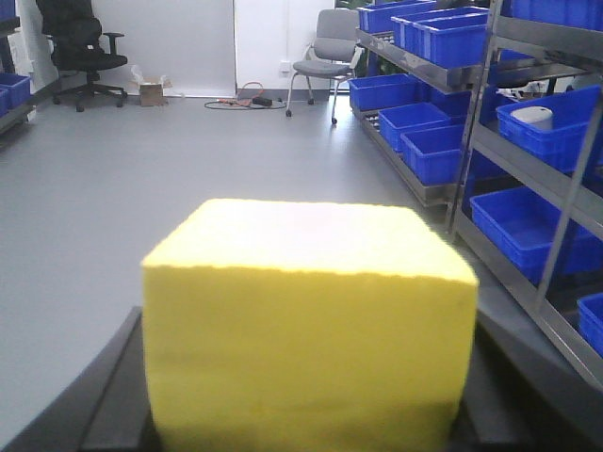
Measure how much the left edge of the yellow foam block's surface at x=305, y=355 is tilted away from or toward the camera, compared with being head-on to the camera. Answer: Toward the camera by 2°
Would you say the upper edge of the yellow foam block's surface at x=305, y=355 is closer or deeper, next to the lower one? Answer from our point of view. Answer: Closer
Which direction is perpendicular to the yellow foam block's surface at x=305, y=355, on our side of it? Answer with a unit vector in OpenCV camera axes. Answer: (0.02, 0.34, -0.94)
